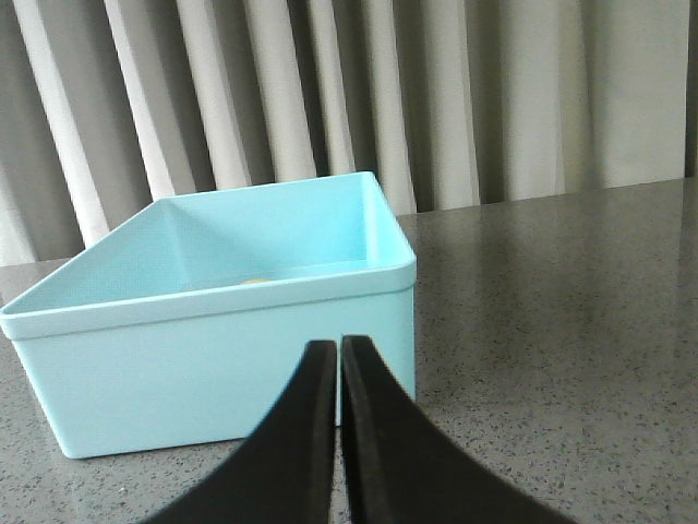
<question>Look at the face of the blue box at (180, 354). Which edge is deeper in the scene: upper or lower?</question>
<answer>Lower</answer>
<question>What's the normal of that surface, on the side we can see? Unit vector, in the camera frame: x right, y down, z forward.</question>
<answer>x=0.04, y=0.40, z=-0.92</answer>
